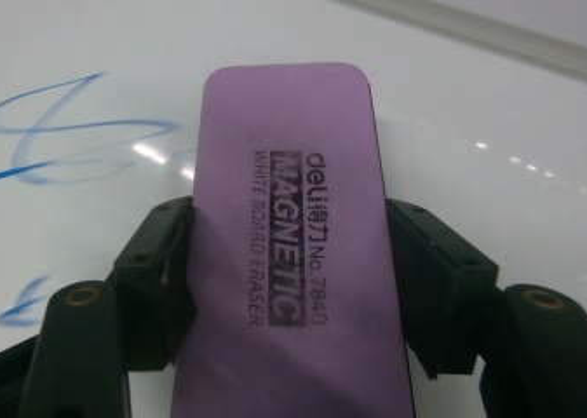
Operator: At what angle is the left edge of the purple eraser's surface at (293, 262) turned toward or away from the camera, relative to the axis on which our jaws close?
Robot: 5 deg away
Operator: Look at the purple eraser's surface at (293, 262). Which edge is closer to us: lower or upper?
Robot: Lower
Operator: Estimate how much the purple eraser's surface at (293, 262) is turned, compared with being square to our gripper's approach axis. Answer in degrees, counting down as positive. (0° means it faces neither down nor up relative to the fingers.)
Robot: -37
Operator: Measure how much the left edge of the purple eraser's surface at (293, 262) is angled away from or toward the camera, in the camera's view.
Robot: 2 deg toward
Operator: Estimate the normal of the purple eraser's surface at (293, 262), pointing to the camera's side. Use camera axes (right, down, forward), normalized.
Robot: x=0.03, y=-0.35, z=-0.94
